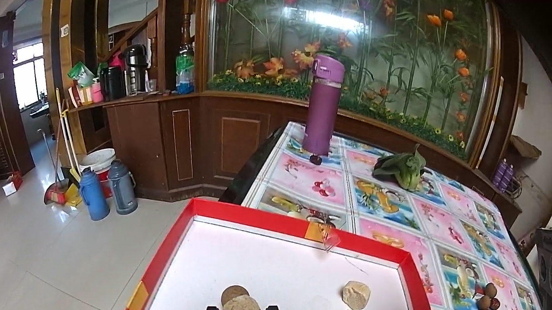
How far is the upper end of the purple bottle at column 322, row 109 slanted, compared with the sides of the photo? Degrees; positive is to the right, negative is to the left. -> 9
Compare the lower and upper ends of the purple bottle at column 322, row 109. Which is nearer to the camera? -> upper
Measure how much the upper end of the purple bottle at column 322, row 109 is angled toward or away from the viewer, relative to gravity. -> toward by 1°
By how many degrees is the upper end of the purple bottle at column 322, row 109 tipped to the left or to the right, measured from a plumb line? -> left by 4°
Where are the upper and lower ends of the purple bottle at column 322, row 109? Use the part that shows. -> column 330, row 56 and column 312, row 163
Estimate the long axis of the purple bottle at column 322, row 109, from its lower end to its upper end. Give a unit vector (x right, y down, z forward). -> (0.12, -0.92, -0.37)
